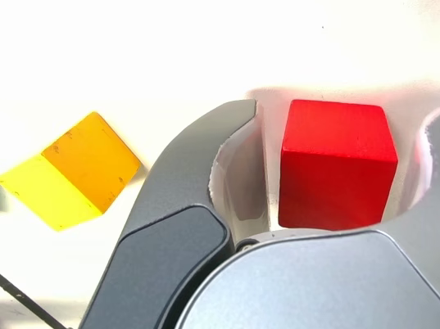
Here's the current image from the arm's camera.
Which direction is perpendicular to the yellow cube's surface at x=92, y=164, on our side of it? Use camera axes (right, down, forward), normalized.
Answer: (0.79, -0.30, -0.53)
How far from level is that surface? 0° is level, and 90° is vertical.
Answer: 90 deg
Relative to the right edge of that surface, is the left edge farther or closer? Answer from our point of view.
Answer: closer
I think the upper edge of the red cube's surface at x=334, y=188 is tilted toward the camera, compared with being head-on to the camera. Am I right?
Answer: yes
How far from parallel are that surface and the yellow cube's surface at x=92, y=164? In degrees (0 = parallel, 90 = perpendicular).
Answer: 89 deg
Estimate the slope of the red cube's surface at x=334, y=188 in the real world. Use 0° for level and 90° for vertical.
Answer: 1 deg
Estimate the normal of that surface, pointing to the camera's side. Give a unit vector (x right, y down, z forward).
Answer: (-0.27, 0.59, -0.76)
